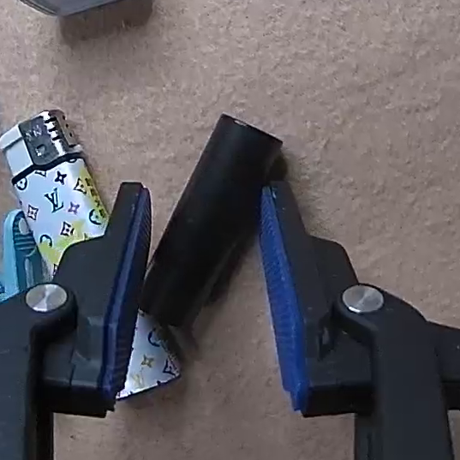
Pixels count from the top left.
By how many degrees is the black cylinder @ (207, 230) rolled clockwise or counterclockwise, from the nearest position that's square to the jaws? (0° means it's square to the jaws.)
Clockwise by 24°
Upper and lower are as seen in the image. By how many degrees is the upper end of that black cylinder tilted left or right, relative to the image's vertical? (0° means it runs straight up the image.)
Right by 24°
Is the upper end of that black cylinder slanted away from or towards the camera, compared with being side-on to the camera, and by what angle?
Towards by 15°
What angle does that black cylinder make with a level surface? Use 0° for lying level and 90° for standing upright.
2°
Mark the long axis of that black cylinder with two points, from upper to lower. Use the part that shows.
(253, 126) and (159, 332)
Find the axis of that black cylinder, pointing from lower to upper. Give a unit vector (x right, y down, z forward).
x=0.40, y=-0.89, z=-0.23
